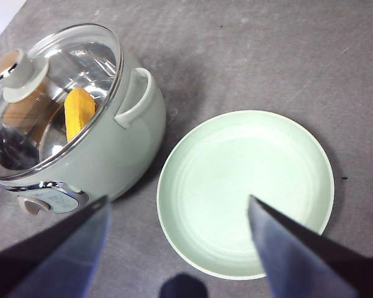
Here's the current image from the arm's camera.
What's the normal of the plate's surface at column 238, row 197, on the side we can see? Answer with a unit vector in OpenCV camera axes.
(-0.39, -0.44, -0.81)
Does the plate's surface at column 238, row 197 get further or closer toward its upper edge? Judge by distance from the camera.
further
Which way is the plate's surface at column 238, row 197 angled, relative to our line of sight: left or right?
left
